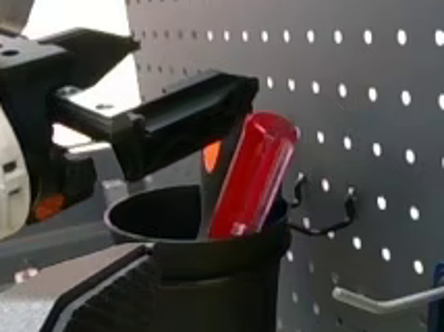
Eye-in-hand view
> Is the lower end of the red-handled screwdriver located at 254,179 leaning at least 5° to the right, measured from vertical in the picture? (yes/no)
no
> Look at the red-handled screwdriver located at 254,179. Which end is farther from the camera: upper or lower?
the lower end
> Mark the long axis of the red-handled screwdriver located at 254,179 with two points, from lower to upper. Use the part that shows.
227,244 and 281,115
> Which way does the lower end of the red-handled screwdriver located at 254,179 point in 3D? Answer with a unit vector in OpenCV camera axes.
x=-0.36, y=0.90, z=0.27
